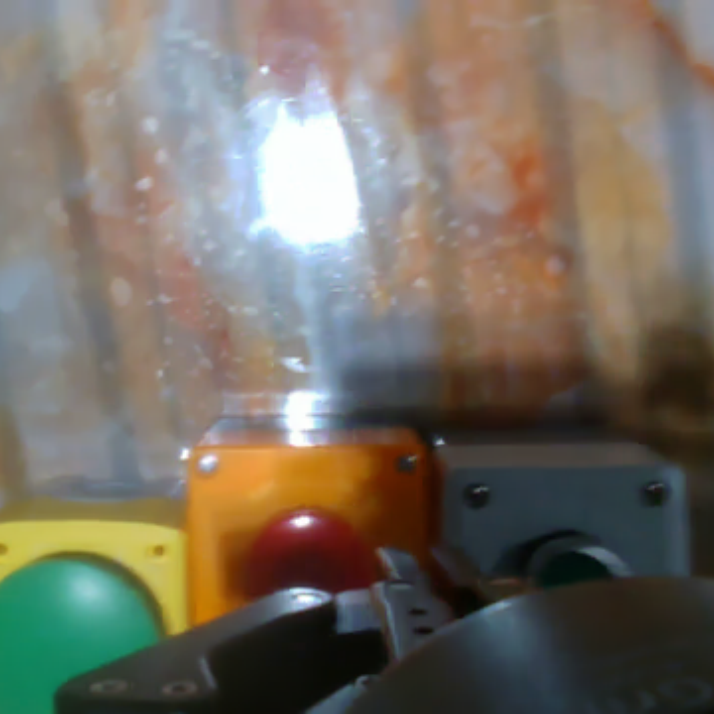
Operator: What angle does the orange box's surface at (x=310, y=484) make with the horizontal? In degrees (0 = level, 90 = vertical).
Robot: 4°
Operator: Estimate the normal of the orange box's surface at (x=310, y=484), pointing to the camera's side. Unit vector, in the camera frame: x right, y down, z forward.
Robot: x=0.02, y=0.01, z=-1.00
